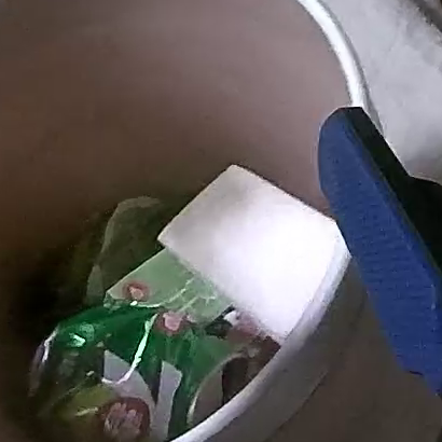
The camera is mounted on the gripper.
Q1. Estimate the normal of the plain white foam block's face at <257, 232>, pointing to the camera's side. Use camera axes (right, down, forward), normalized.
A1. (-0.24, -0.48, -0.84)

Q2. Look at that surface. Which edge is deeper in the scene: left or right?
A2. Left.

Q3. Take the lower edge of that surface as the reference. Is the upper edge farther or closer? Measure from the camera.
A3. Farther.

